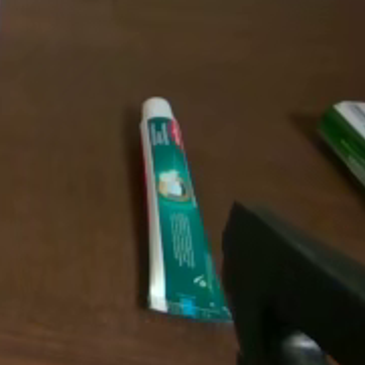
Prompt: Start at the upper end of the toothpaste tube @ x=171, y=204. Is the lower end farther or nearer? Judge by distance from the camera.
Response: nearer

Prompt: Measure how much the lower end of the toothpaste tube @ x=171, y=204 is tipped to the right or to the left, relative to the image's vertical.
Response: 8 deg to the right

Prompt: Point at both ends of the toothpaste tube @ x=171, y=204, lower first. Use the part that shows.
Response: x=187, y=319 and x=156, y=98

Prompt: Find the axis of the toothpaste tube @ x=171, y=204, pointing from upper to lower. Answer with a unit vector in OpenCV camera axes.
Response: x=0.08, y=0.74, z=-0.67

